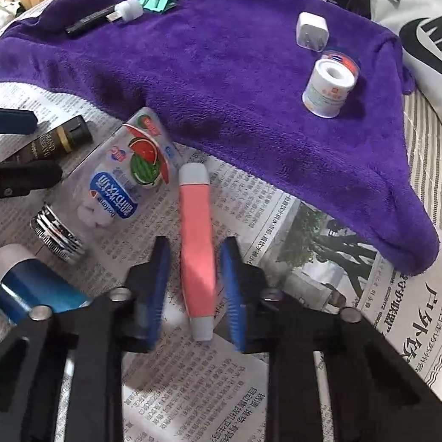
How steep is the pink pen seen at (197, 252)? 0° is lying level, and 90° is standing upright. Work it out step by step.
Ends: upper (192, 163); lower (201, 341)
Axis, lower to upper (right, down, forward): x=-0.08, y=-0.96, z=0.25
Up: x=0.07, y=-0.31, z=-0.95
Result: 3 degrees
